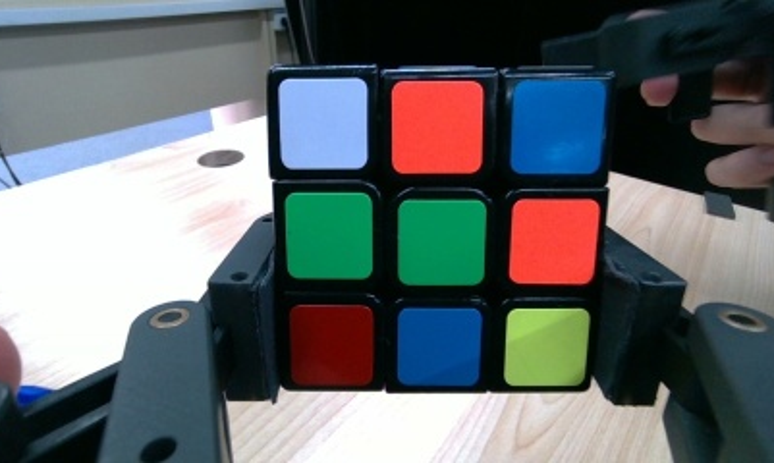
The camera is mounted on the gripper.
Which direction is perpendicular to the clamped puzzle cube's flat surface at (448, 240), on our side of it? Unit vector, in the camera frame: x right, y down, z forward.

x=-0.03, y=0.18, z=-0.98

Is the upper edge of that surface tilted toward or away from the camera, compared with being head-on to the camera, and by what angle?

Toward by 12 degrees.

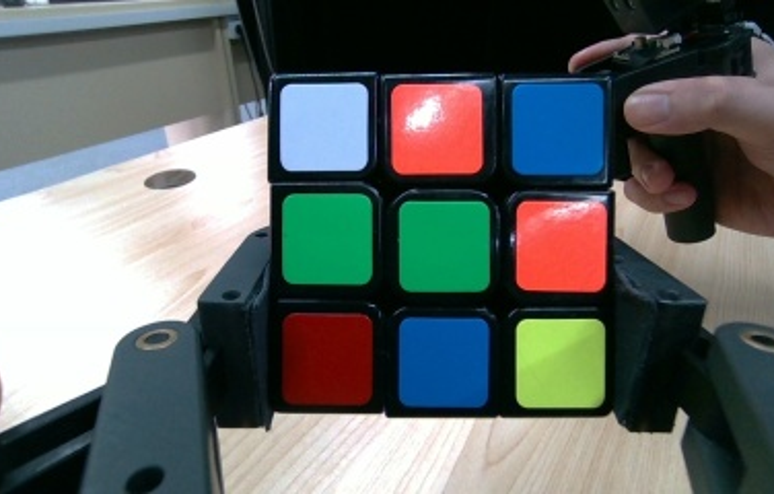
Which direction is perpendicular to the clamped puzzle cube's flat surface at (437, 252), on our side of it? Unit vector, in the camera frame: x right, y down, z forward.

x=-0.02, y=0.05, z=-1.00

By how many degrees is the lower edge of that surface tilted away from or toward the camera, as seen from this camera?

Away by 3 degrees.

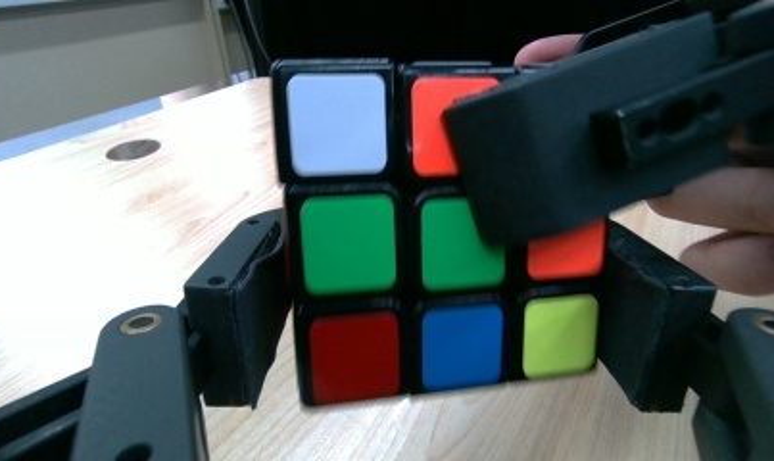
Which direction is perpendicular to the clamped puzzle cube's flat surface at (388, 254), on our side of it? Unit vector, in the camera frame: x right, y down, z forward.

x=0.13, y=0.21, z=-0.97

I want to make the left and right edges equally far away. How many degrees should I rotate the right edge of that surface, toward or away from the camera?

Turn it toward the camera by 8 degrees.

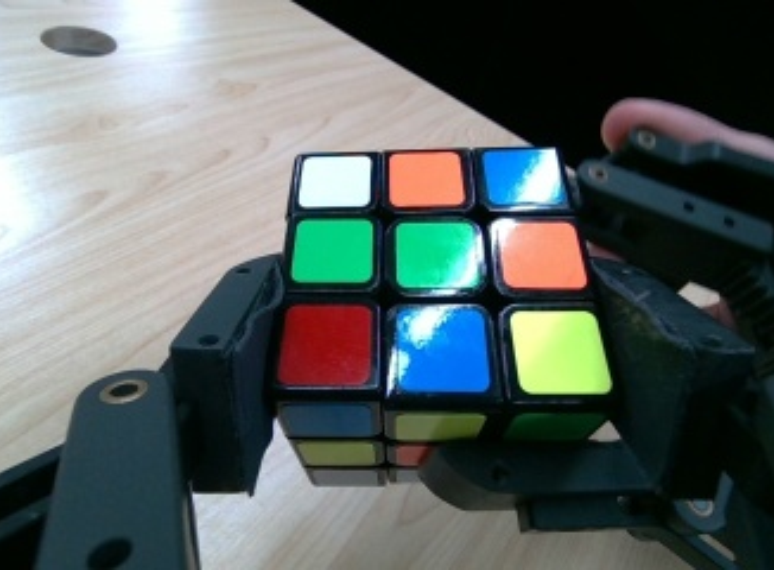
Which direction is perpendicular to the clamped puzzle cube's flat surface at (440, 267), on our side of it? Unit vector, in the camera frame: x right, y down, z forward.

x=-0.03, y=-0.50, z=-0.87

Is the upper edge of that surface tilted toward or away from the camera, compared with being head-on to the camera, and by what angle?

Away by 32 degrees.

